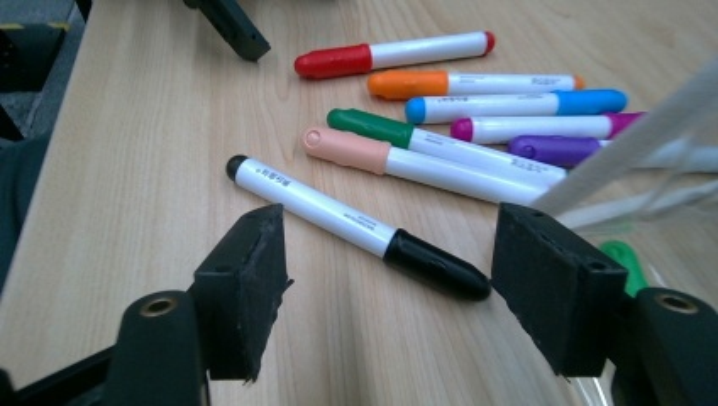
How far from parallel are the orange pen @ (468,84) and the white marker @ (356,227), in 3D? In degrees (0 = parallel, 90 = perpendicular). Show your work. Ends: right (583,84); left (368,84)
Axis, left to right (right, down, forward): (1.00, -0.02, 0.07)
Other ends: right (488,293); left (227,163)
Other axis, left to right: (0.88, 0.42, -0.22)
Result: 31°
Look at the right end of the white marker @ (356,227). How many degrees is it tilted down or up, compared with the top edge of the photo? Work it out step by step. Ends: right (488,293); left (227,163)
Result: 26° down
